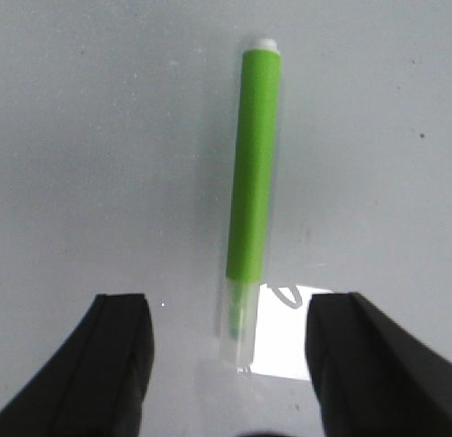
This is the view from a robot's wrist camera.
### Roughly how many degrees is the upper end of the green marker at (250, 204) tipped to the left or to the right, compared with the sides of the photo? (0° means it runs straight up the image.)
To the right by 5 degrees.

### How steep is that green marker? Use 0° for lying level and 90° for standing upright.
5 degrees.

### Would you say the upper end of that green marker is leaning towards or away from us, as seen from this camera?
Towards us.

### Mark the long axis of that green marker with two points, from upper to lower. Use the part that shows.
(264, 39) and (236, 366)

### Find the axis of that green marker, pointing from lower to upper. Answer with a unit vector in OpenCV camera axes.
x=0.08, y=-0.98, z=-0.18

